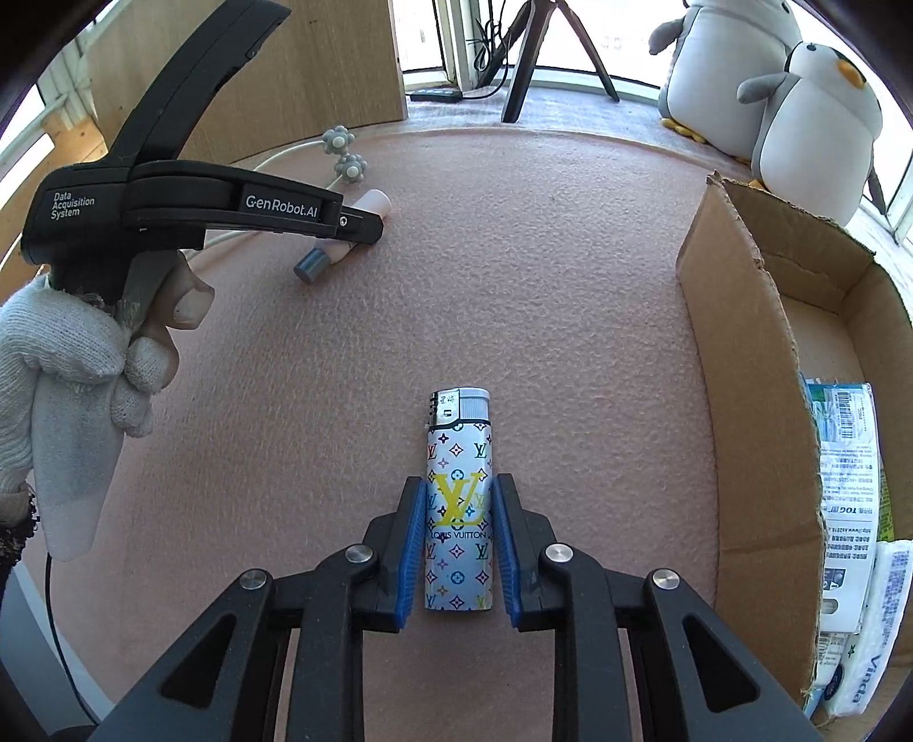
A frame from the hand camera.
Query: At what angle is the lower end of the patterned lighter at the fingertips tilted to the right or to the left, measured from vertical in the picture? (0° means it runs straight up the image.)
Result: 0 degrees
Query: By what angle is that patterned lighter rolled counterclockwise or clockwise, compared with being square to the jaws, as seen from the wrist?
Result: 0 degrees
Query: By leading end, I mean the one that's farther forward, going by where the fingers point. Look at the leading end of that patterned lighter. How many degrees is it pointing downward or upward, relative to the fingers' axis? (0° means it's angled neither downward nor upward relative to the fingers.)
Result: Upward by 50 degrees
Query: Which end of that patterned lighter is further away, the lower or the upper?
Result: The upper end
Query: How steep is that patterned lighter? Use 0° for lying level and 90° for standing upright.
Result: 1 degree
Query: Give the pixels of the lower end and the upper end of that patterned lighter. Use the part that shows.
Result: (458, 610) and (459, 387)
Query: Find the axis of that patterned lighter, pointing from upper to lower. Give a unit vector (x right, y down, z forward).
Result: x=-0.01, y=0.87, z=-0.49
